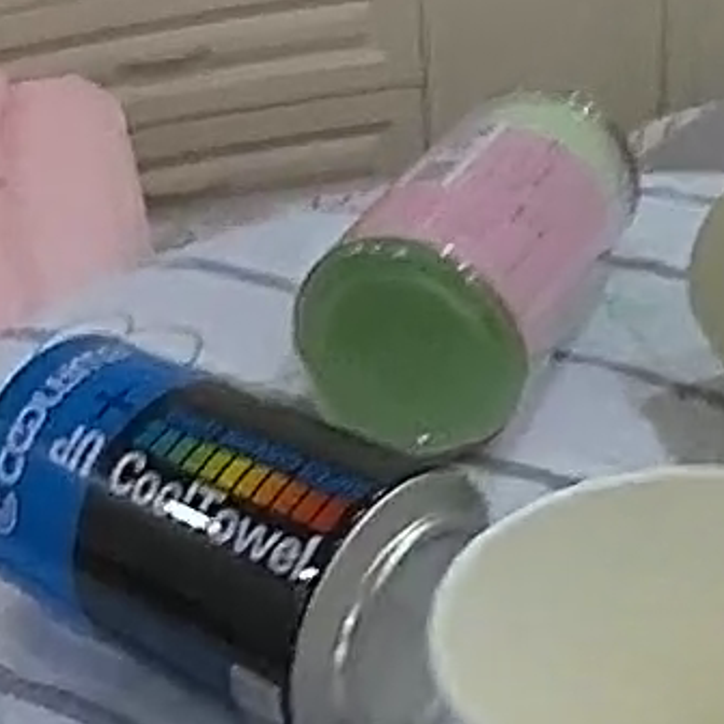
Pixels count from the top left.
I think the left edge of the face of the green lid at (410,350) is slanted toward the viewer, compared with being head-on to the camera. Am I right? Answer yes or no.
no
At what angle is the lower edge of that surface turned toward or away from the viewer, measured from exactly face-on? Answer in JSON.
{"direction": "away", "degrees": 28}
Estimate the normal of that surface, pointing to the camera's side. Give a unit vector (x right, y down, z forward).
x=-0.38, y=0.44, z=-0.81
